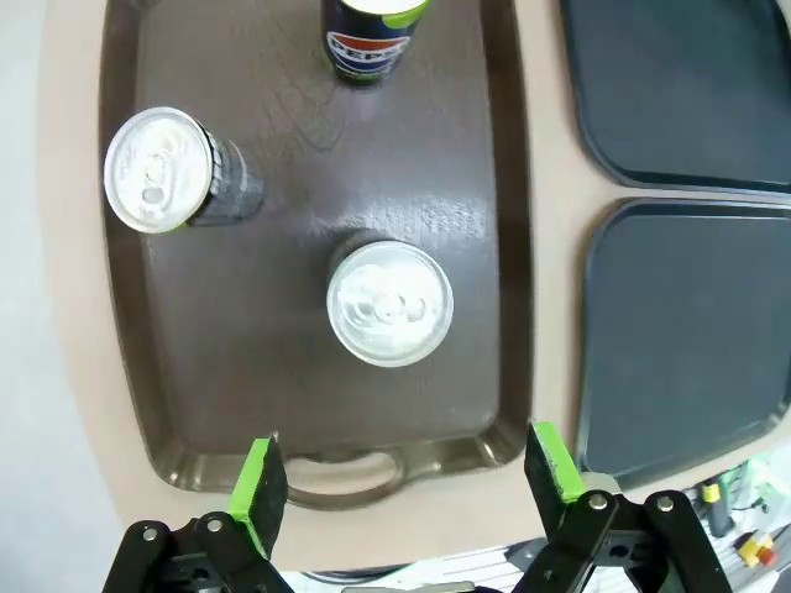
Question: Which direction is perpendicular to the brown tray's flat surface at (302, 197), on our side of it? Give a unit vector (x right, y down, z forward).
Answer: (0.10, 0.19, -0.98)

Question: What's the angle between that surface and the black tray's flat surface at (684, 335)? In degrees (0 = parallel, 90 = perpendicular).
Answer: 1°

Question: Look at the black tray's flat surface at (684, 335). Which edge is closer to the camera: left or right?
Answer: Left

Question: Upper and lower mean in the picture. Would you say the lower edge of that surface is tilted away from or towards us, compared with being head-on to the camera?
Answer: Away

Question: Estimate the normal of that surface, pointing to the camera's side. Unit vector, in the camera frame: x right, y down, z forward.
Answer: (0.12, 0.19, -0.98)

